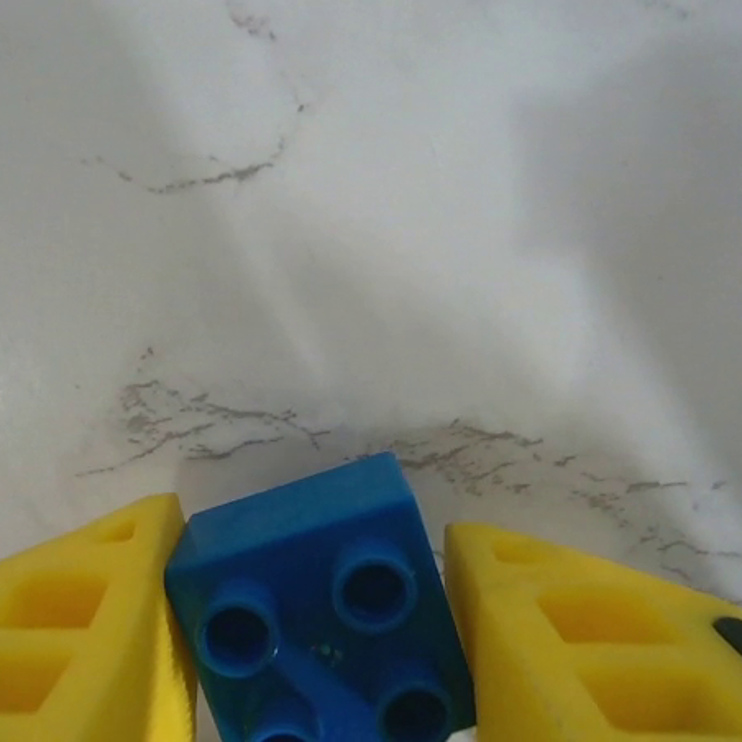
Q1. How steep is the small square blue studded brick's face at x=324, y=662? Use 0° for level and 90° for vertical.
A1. 4 degrees

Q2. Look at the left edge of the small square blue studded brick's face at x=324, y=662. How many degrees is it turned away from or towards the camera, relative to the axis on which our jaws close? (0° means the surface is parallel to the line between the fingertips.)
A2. 2 degrees towards the camera

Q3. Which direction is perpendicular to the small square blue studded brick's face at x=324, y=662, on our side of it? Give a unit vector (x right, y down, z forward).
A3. [0.10, 0.04, -0.99]

